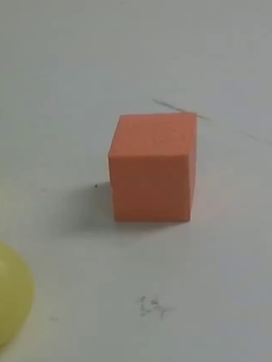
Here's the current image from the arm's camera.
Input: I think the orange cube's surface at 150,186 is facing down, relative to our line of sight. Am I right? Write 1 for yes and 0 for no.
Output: 1
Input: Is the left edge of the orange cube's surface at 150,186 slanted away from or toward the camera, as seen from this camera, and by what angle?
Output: Away by 8 deg.
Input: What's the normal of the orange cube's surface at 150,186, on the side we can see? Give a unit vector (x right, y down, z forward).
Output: (-0.13, 0.59, -0.80)
